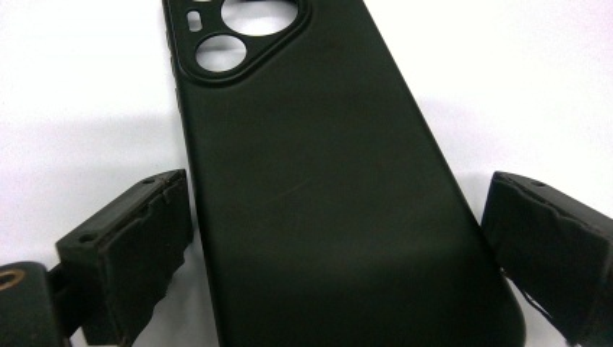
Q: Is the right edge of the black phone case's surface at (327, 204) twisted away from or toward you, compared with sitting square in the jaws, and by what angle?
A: Away by 2 deg
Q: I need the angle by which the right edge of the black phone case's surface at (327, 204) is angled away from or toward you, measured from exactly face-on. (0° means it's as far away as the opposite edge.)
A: Away by 5 deg
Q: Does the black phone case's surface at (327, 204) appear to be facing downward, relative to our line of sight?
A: No
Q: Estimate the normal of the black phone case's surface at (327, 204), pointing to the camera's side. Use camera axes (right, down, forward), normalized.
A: [0.03, -0.37, -0.93]
